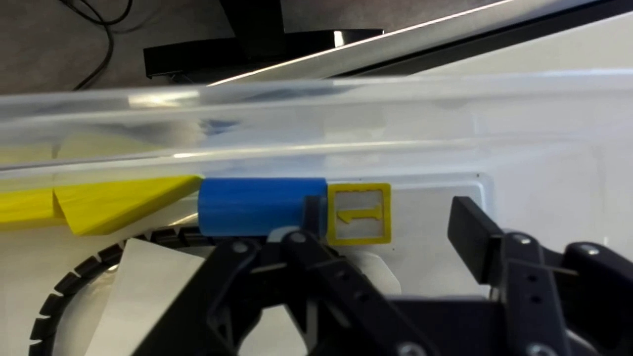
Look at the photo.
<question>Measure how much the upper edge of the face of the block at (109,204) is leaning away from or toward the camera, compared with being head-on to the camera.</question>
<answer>away by 3°</answer>
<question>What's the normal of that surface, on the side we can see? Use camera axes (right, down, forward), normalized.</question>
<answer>x=0.07, y=-0.12, z=-0.99</answer>
